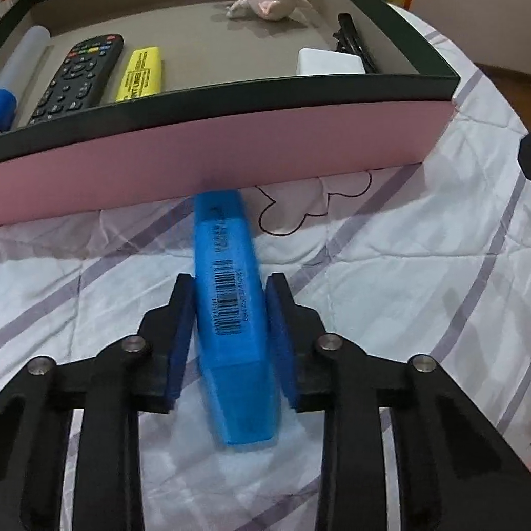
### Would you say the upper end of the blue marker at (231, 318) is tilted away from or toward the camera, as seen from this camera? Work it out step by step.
Ends: upper (215, 191); lower (248, 443)
Axis, lower to upper (right, down, forward): (-0.17, -0.92, 0.35)
Result: Away from the camera.

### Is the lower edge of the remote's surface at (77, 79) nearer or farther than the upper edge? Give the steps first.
Normal (right, down, forward): (0.07, -0.37, -0.93)
Result: Nearer.

